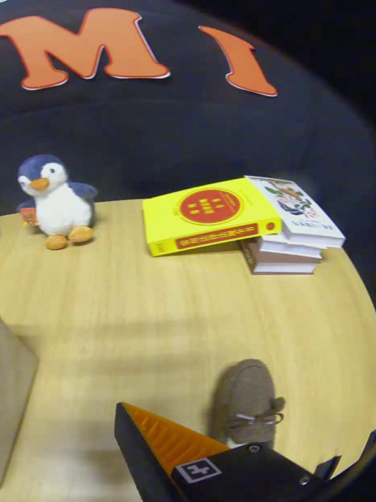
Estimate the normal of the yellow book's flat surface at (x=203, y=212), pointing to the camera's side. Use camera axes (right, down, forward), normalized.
(-0.23, -0.70, -0.68)

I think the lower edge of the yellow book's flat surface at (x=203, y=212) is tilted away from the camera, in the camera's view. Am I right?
no

